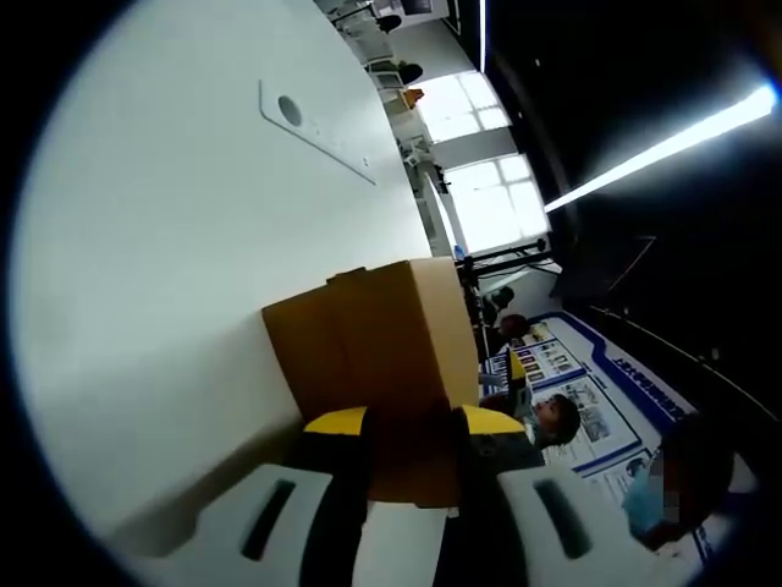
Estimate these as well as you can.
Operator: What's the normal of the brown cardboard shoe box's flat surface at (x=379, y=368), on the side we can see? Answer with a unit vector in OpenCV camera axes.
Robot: [-0.28, 0.08, -0.96]
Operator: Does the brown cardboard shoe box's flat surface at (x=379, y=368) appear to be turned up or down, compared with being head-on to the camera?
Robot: down
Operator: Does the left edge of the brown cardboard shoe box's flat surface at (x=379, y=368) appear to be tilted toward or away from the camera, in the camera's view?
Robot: away from the camera
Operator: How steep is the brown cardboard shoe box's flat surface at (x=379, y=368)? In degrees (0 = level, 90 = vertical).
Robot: 89°
